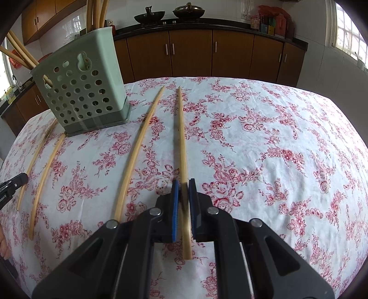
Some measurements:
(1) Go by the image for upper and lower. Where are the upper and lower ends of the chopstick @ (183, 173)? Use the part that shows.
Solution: (180, 86) and (187, 259)
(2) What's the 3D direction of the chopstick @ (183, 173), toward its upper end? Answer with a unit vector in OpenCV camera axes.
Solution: x=-0.04, y=-0.76, z=0.65
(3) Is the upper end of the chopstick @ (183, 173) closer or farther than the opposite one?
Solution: Farther.
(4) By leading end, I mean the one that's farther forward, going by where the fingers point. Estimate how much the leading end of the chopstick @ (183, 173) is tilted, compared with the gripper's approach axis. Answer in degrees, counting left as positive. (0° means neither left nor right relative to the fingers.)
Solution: 3
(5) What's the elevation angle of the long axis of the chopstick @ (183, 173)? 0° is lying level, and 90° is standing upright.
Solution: 0 degrees.
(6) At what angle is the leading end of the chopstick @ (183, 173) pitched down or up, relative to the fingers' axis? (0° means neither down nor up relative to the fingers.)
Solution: Up by 35 degrees.
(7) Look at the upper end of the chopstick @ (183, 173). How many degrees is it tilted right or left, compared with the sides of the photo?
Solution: Left by 3 degrees.
